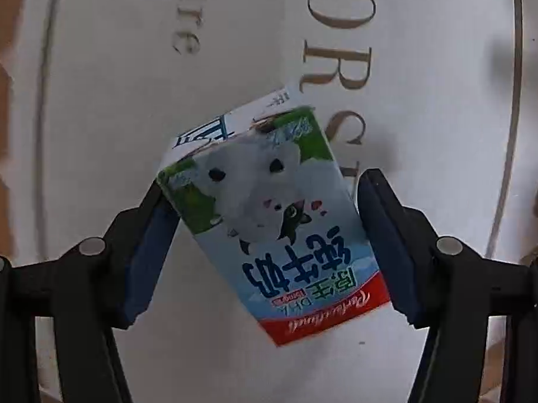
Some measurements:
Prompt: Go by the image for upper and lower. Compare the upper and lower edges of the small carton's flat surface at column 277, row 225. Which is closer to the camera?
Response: Upper

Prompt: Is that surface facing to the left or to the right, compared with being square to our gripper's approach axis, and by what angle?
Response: 0°

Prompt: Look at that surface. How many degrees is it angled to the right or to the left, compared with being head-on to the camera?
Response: 2° right

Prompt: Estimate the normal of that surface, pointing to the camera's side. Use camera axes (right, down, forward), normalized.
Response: [0.01, 0.40, -0.92]

